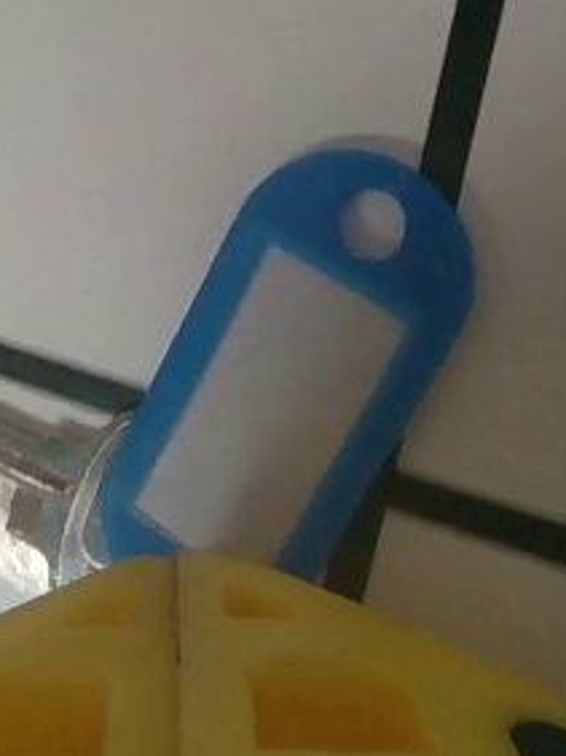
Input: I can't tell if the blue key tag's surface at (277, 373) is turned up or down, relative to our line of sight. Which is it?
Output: Down
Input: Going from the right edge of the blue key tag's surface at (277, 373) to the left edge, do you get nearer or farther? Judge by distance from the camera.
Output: Farther
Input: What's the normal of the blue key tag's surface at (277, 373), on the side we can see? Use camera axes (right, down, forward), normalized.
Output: (-0.28, 0.25, -0.93)
